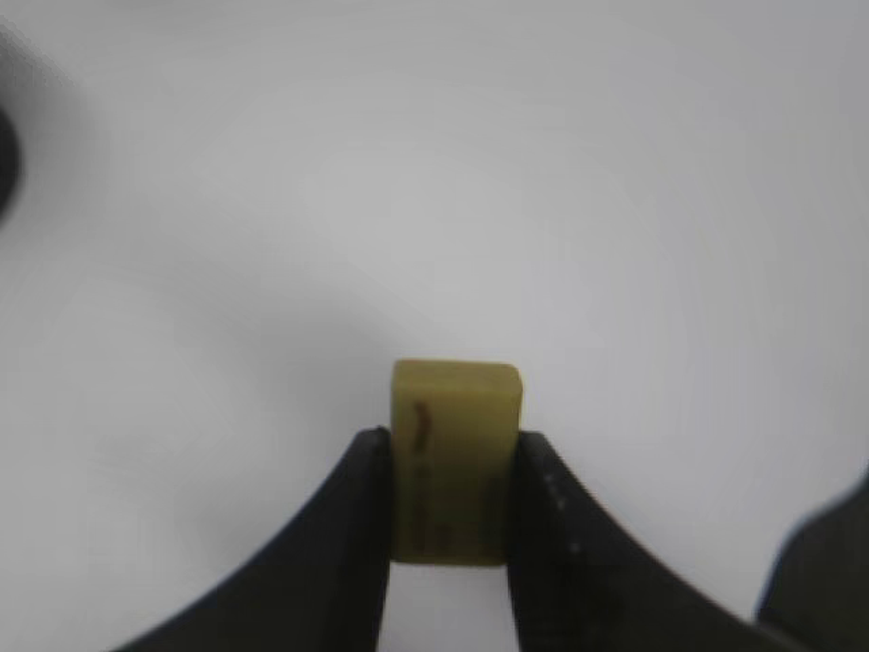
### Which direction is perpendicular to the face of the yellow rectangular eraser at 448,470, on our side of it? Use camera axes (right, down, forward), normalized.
(0.04, 0.39, -0.92)

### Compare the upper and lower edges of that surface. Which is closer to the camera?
upper

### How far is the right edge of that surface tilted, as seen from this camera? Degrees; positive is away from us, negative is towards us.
4

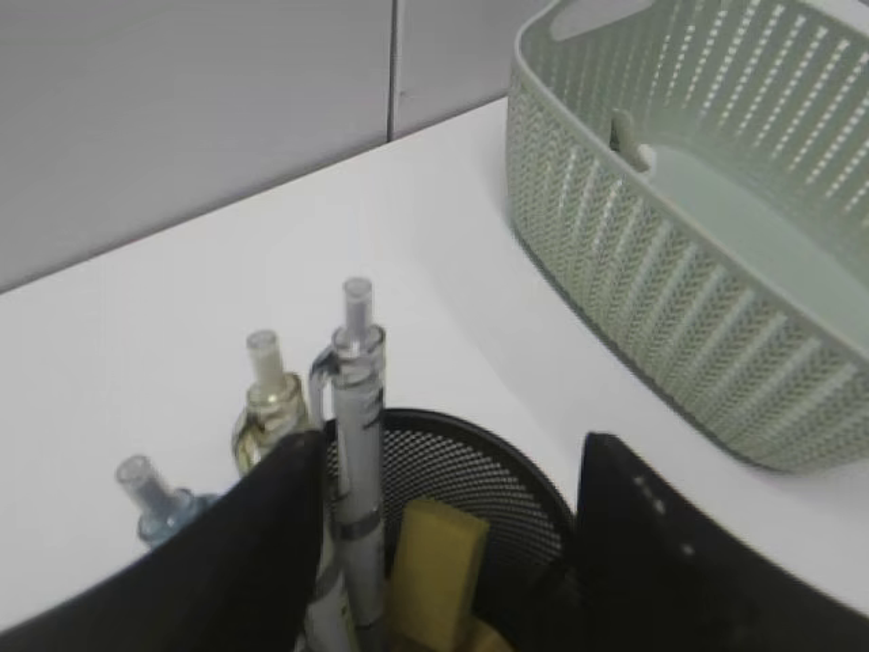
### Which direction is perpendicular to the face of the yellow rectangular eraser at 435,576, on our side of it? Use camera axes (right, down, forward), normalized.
(-0.35, 0.27, -0.90)

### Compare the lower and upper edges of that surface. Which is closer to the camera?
upper

